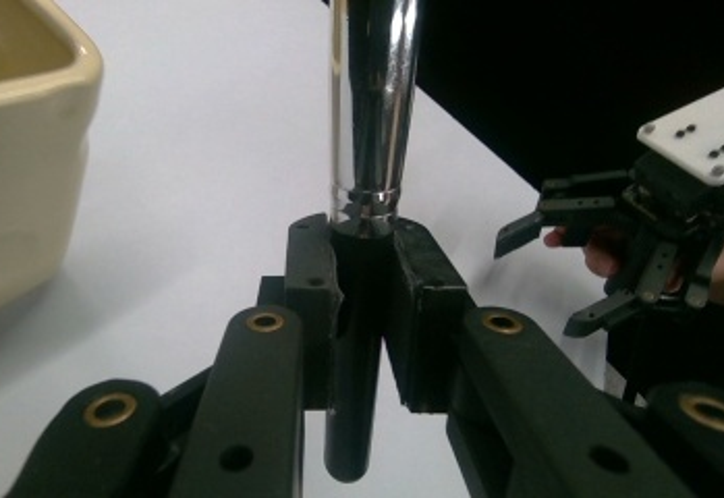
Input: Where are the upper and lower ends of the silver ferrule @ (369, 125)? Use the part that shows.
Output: (376, 0) and (363, 235)
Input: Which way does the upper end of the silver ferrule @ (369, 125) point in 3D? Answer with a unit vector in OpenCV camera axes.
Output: x=0.05, y=-0.85, z=-0.52
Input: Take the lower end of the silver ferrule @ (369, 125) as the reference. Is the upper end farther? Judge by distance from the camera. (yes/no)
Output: No.
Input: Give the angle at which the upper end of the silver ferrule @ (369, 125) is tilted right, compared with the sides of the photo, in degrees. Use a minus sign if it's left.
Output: 3
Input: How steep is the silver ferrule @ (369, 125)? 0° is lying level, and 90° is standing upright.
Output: 57°.
